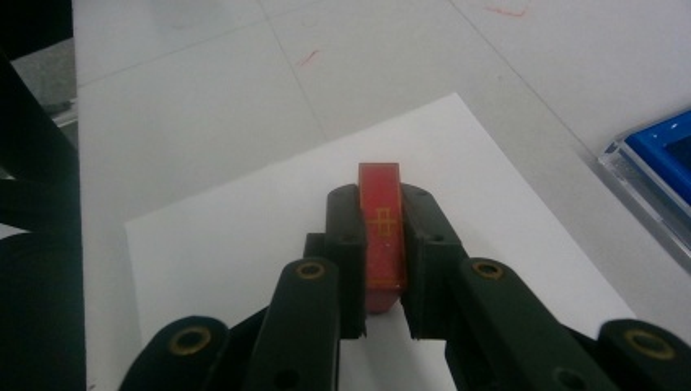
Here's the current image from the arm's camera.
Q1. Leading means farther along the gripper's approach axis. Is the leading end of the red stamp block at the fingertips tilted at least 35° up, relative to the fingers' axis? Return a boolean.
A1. true

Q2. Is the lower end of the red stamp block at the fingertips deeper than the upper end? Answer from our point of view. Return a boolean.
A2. false

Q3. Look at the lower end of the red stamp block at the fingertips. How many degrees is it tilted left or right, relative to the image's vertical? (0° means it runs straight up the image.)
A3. right by 3°

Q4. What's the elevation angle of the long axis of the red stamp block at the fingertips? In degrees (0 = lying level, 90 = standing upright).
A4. 1°

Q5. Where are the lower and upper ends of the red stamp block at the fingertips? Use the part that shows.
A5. <387, 313> and <379, 162>

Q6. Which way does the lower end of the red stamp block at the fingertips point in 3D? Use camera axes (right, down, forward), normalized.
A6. [0.00, 0.88, -0.47]

